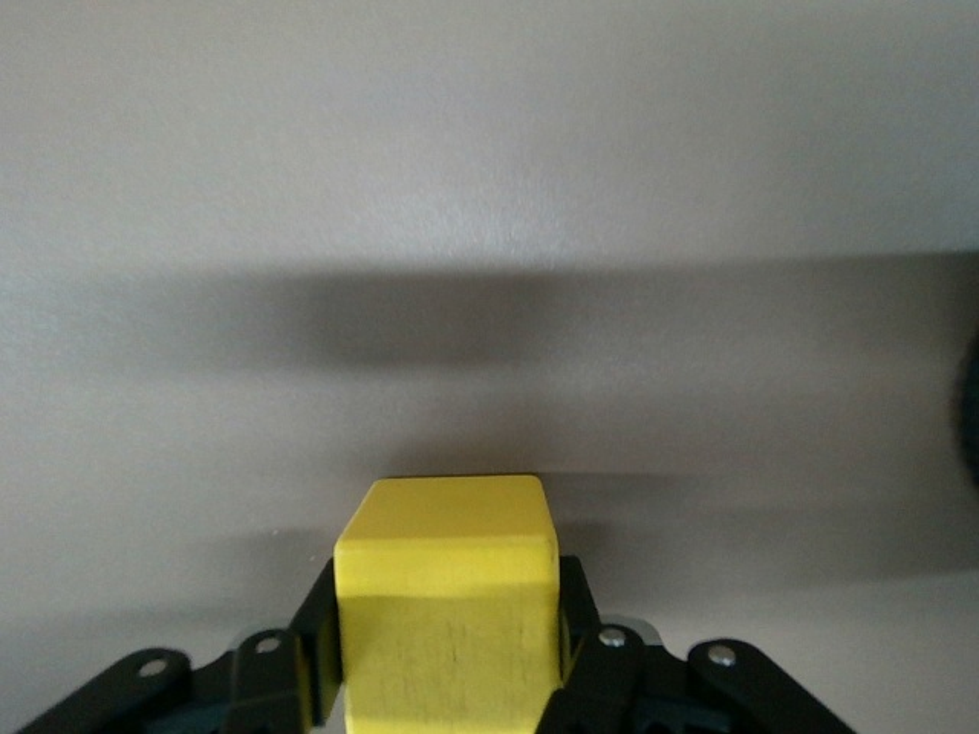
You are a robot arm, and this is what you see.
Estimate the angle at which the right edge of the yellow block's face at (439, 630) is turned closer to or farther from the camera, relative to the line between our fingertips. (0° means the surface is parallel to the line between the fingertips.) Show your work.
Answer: Normal (right, down, forward): (0.01, 0.00, -1.00)
Line between the fingertips: (1.00, -0.01, 0.00)
Result: farther from the camera by 1°
